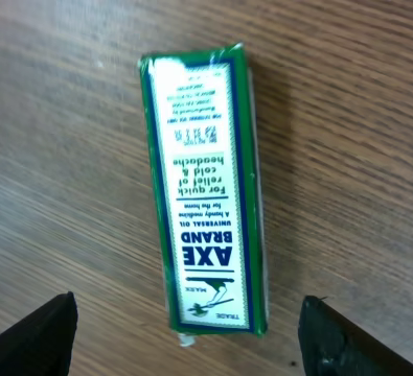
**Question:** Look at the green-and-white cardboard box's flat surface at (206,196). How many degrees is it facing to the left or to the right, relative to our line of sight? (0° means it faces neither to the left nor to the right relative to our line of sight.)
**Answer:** left by 11°

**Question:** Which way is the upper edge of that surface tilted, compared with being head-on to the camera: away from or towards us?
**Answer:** towards

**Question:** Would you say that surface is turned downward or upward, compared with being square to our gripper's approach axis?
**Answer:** up

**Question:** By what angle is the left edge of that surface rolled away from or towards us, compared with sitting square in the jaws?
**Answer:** away by 13°

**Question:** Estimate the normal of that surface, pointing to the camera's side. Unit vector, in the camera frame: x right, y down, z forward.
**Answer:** x=-0.18, y=0.25, z=-0.95

